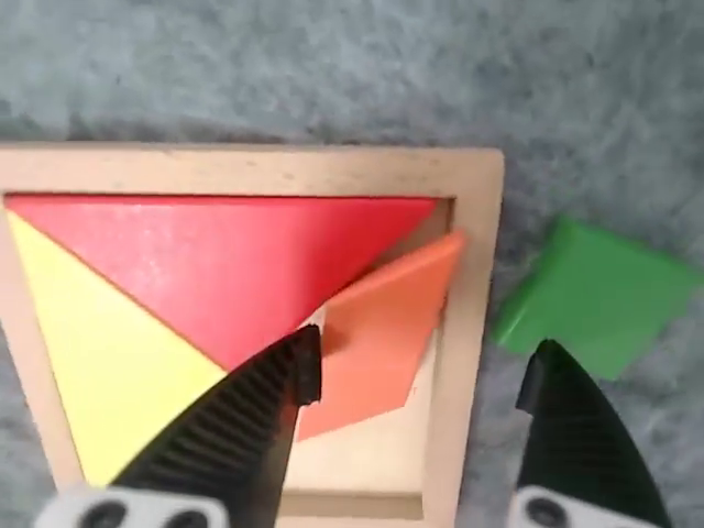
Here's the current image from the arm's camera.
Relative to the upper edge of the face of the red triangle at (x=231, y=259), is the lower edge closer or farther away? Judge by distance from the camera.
Farther away

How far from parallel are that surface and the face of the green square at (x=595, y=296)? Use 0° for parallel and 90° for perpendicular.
3 deg

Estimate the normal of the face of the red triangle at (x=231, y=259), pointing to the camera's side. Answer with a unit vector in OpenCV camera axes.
(-0.04, 0.39, -0.92)

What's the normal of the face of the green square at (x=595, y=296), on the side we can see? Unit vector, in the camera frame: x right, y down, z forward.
(-0.07, 0.43, -0.90)

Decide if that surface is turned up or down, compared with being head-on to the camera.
Down

